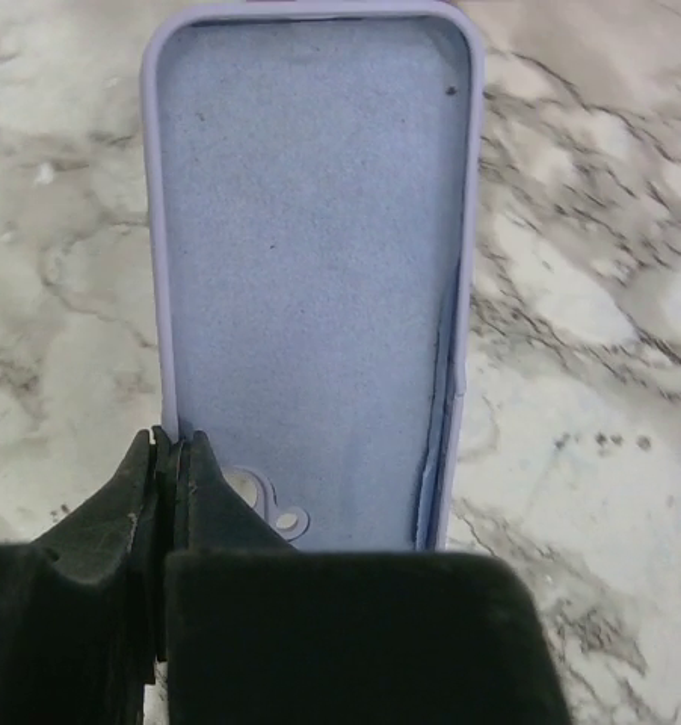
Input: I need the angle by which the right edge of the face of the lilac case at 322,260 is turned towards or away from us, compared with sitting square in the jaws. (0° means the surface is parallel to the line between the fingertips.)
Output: away from us by 2 deg
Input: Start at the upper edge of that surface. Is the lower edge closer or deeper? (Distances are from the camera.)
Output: deeper
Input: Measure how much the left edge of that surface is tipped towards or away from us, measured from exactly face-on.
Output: towards us by 13 deg
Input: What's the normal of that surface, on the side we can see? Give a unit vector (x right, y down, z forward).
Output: [0.25, 0.33, -0.91]
